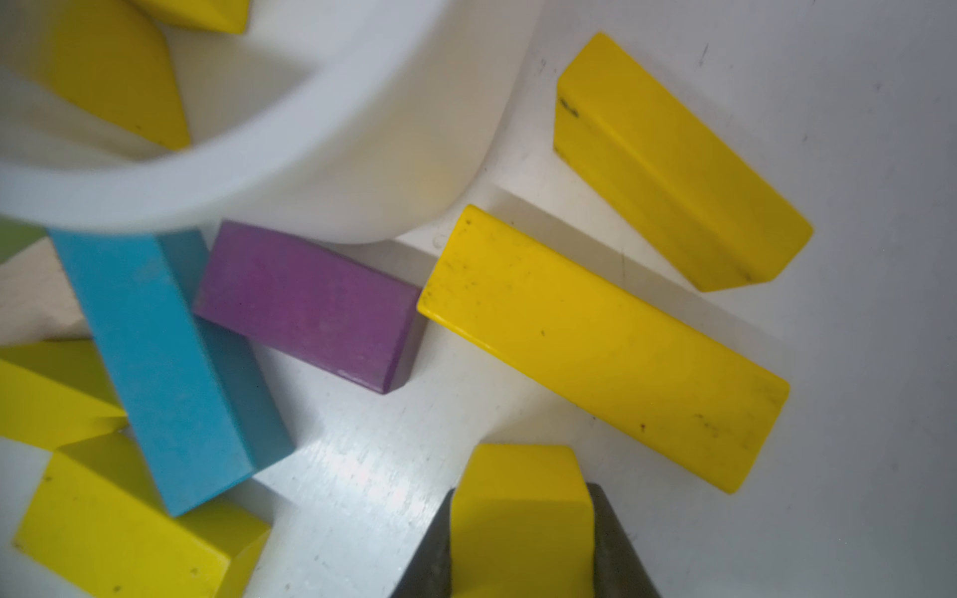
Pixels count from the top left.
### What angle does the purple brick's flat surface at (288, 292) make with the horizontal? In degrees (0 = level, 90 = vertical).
7°

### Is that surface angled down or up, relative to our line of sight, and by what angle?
Down by 3°

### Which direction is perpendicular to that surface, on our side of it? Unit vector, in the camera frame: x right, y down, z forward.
x=-0.02, y=0.05, z=-1.00

